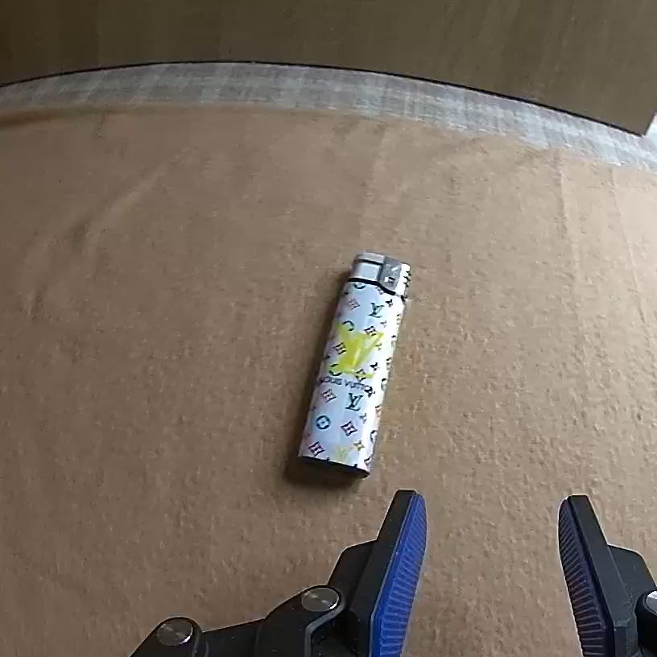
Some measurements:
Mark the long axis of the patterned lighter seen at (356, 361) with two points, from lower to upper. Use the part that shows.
(331, 468) and (385, 256)

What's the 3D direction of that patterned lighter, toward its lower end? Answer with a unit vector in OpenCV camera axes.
(-0.26, 0.82, -0.51)

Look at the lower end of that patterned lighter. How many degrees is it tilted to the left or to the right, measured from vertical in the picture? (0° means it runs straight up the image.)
to the left by 14 degrees

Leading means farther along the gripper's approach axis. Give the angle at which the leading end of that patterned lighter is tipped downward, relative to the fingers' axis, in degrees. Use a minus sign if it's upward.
-46

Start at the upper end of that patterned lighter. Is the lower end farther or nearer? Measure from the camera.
nearer

